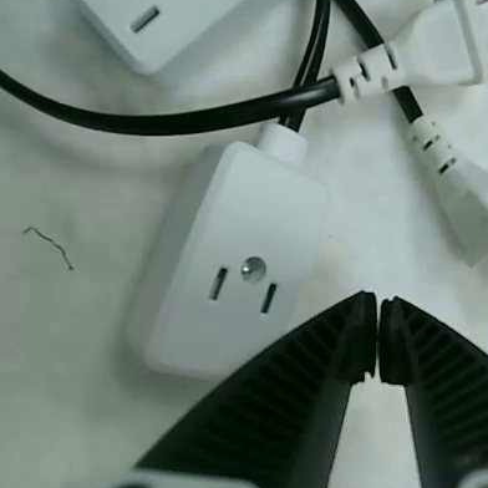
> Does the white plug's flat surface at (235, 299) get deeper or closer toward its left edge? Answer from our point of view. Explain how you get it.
Normal (right, down, forward): (0.27, 0.10, -0.96)
Result: Closer.
